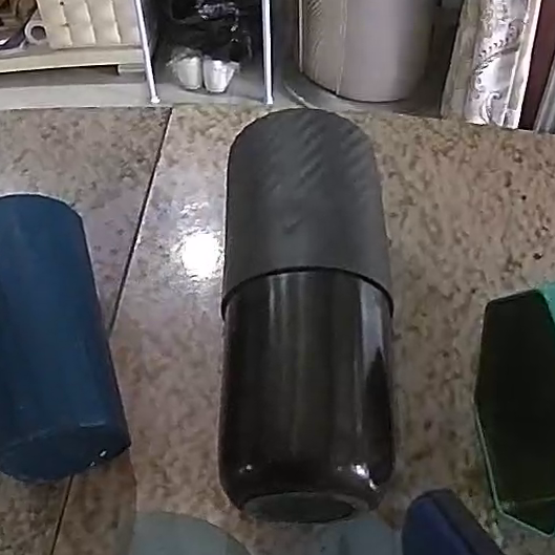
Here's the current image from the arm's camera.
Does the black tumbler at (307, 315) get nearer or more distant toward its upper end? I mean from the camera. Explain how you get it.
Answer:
Ends: upper (297, 109); lower (304, 522)
Axis, lower to upper (right, down, forward): [0.00, -0.87, 0.49]
Result: More distant
